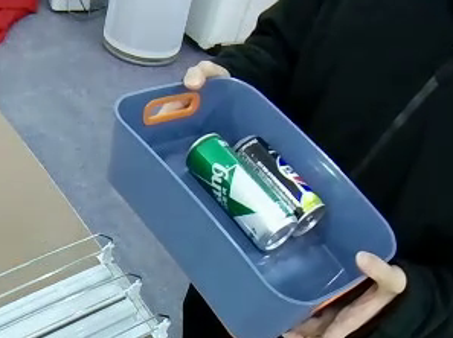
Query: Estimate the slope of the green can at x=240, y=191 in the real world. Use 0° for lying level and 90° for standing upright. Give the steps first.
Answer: Ends: lower x=284, y=242; upper x=194, y=143
Axis, upper to lower (right, down, forward): (0.63, 0.68, -0.37)
Up: (0.31, -0.69, -0.65)
Result: 2 degrees
